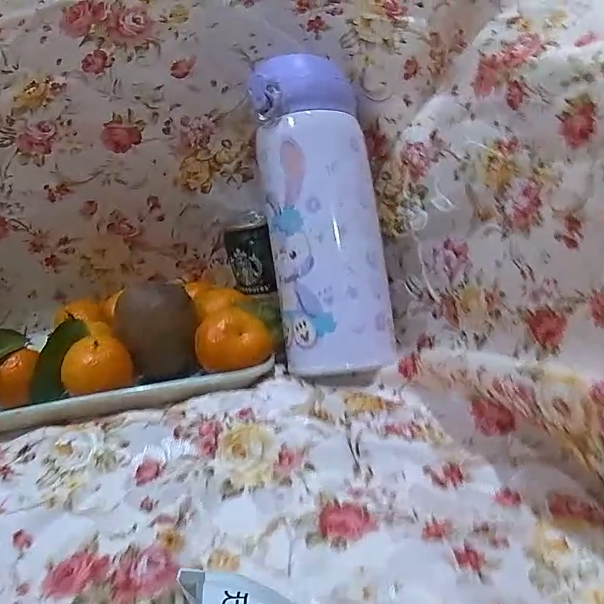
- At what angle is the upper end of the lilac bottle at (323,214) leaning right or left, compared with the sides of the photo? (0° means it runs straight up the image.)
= left by 8 deg
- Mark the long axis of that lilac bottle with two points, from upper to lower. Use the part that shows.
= (298,53) and (341,379)
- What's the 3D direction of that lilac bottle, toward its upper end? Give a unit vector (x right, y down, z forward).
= x=-0.10, y=-0.99, z=0.04
